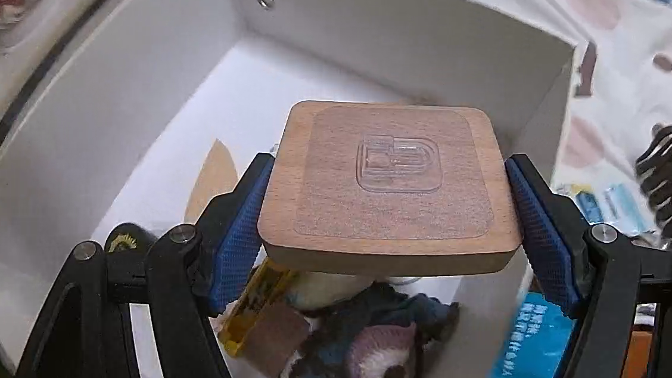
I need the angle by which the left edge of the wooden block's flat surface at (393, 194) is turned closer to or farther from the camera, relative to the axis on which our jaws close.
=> Closer to the camera by 4°.
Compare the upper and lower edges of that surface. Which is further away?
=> The upper edge.
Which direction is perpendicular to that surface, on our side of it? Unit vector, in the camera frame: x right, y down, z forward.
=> (-0.04, -0.56, -0.83)
